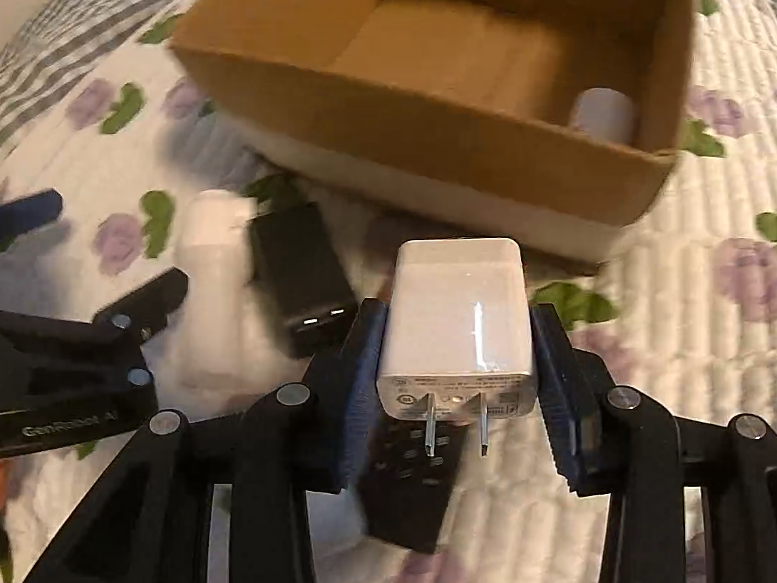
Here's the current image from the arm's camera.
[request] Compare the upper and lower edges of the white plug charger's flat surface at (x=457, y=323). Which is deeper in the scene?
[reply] Upper
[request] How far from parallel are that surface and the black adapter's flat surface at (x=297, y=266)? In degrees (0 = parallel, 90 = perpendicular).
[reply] 22°
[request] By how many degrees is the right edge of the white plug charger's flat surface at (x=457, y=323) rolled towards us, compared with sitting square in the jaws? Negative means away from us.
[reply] 3
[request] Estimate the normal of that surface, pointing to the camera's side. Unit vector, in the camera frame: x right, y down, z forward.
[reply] [-0.15, -0.70, -0.70]
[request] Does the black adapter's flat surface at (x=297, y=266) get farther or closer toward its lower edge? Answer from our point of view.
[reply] Closer
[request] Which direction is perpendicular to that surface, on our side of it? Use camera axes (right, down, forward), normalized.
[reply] [-0.03, -0.42, -0.91]
